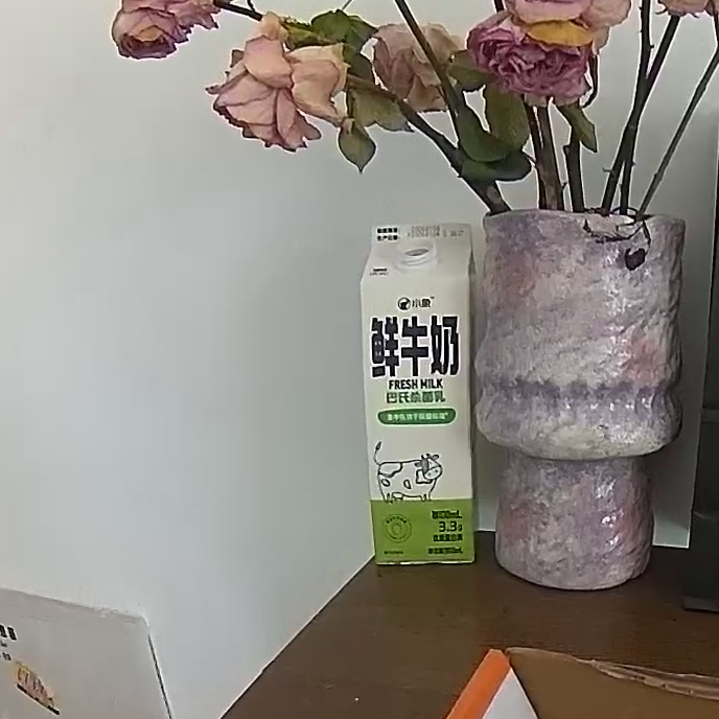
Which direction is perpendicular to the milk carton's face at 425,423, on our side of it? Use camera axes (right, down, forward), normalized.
x=-0.21, y=0.15, z=-0.97
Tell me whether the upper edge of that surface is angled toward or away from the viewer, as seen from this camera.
Toward the viewer.
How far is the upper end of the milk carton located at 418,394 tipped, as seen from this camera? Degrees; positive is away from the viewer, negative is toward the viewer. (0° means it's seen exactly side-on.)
-11
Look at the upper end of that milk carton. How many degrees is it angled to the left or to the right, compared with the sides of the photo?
To the left by 3 deg.
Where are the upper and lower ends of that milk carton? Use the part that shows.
412,224 and 430,564
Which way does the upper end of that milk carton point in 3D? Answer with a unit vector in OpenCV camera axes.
x=-0.08, y=-0.99, z=-0.13
